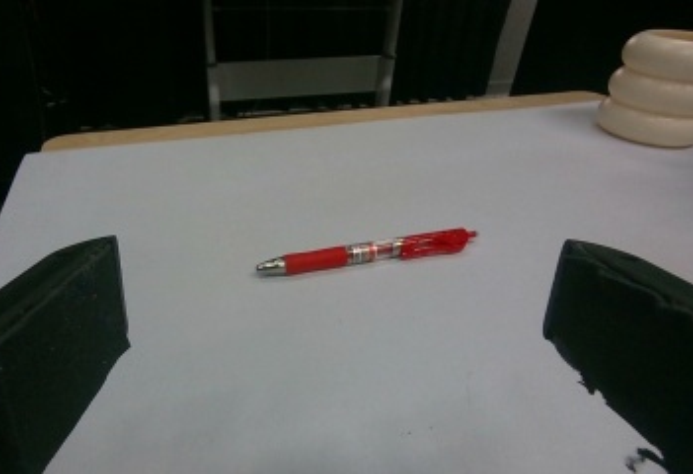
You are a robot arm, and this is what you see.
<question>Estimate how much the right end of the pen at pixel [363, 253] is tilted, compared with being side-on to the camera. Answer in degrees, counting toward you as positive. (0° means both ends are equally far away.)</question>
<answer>-24</answer>
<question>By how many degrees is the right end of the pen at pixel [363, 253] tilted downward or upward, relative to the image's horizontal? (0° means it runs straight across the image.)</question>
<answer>up by 8°</answer>
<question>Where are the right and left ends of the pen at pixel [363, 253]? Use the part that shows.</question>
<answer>[477, 237] and [257, 268]</answer>
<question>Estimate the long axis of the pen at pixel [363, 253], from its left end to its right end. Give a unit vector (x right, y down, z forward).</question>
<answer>(0.93, -0.12, 0.35)</answer>
